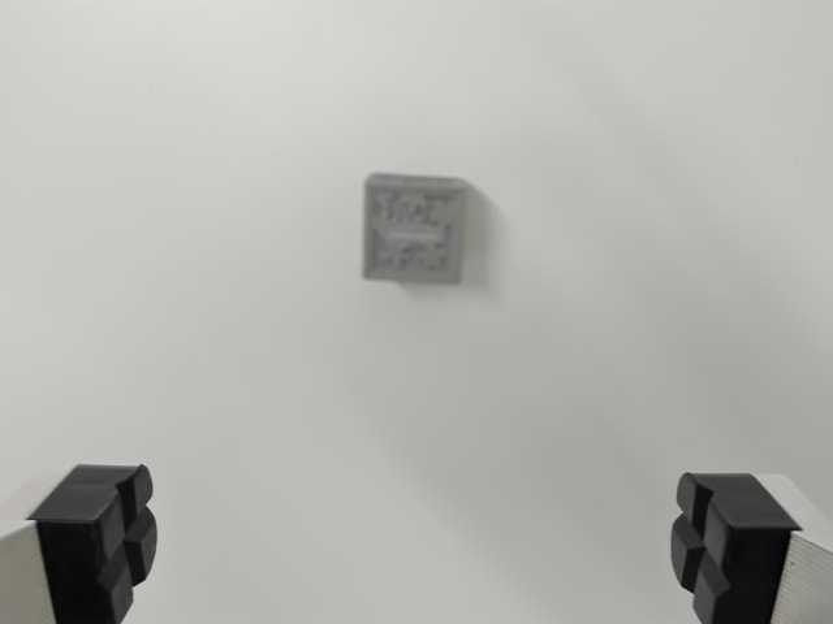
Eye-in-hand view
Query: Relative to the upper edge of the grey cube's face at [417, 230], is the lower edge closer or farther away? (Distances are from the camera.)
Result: Farther away
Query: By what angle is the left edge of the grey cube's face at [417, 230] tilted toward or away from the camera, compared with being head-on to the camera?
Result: 0 deg
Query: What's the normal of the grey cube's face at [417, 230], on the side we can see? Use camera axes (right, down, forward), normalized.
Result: [-0.01, 0.28, -0.96]
